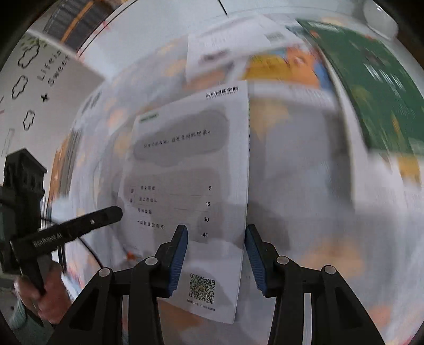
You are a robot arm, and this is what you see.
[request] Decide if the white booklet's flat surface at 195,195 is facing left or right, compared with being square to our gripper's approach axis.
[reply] Left
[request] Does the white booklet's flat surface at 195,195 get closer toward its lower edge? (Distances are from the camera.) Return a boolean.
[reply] True
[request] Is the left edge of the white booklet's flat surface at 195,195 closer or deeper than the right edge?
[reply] Deeper
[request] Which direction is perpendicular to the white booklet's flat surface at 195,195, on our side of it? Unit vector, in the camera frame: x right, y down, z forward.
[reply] x=-0.46, y=-0.24, z=-0.86
